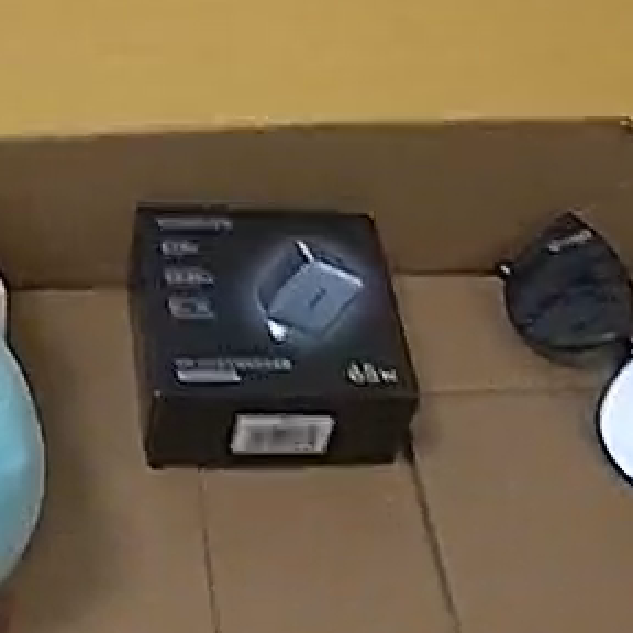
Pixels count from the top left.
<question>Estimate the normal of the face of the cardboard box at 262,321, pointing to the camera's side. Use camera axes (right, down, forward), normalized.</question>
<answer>[0.22, -0.64, -0.73]</answer>
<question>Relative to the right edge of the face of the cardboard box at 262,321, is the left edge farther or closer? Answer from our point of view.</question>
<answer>closer</answer>
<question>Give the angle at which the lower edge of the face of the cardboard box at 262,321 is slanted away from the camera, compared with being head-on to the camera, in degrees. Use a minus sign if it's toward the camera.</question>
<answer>-41</answer>
